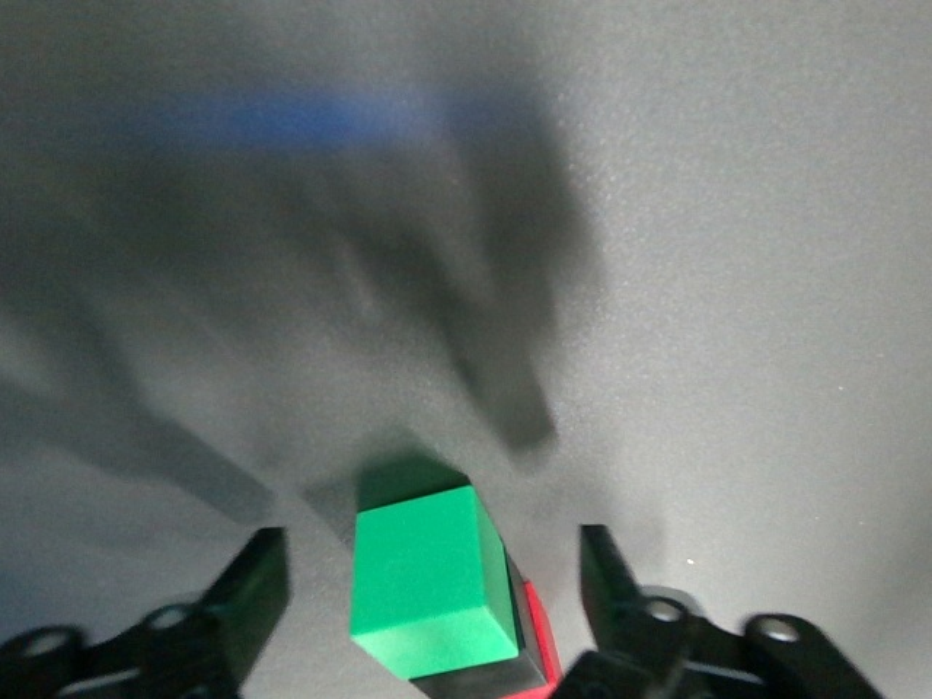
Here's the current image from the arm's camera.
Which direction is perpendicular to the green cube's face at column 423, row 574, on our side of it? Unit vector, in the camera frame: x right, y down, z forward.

x=-0.26, y=-0.77, z=-0.58

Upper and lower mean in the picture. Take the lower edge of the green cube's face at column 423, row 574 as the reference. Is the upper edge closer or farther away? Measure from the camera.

Farther away

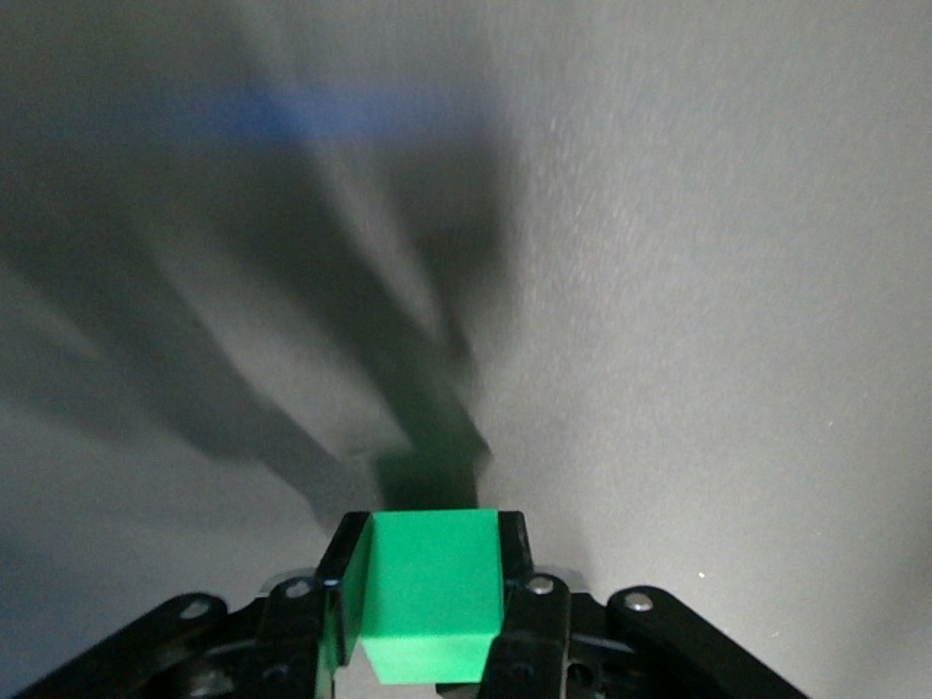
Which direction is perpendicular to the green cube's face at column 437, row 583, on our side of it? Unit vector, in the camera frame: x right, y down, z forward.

x=-0.08, y=-0.80, z=-0.60

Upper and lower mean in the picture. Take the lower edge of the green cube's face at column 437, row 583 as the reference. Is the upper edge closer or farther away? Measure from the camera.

Farther away

